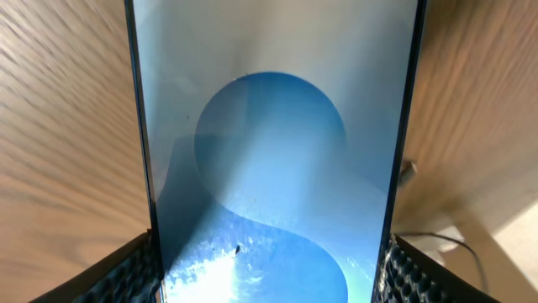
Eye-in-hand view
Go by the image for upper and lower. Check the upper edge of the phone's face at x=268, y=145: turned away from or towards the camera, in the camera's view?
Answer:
towards the camera
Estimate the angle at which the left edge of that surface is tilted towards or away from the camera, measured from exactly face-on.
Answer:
away from the camera by 2 degrees
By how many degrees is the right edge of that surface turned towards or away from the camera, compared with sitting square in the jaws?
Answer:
towards the camera by 1 degree
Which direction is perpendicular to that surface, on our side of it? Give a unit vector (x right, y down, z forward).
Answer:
(-0.03, 0.30, -0.95)
